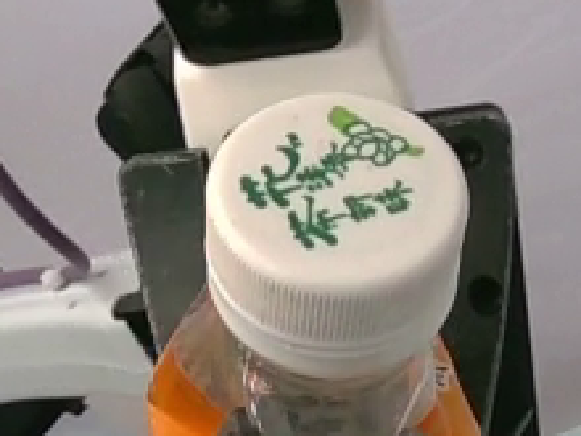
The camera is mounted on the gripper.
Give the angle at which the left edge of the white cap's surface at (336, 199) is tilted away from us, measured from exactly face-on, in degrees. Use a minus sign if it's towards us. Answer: 2
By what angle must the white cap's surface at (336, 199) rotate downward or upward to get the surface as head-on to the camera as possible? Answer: turn it 39 degrees down
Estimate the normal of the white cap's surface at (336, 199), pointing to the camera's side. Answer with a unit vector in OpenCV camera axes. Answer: x=-0.06, y=-0.61, z=-0.79
